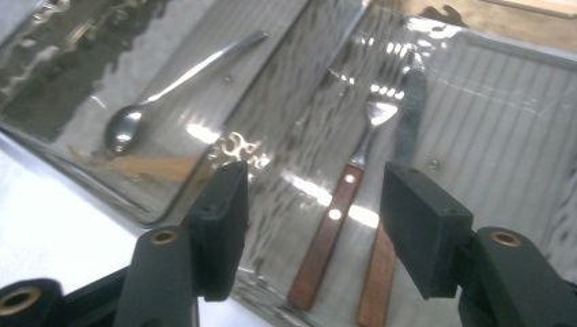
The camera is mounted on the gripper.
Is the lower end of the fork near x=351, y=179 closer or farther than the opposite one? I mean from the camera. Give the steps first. Ends: lower x=297, y=308; upper x=405, y=46
Axis, upper to lower (right, down, forward): [-0.42, 0.86, -0.29]
Result: Closer
